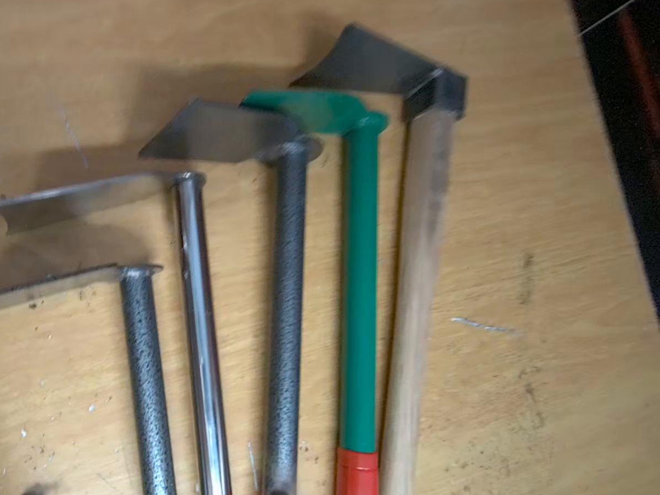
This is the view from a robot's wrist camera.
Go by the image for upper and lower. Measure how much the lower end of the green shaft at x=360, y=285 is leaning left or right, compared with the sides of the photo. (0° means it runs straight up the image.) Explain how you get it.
Ends: lower x=357, y=451; upper x=362, y=113
Result: Left by 1 degree

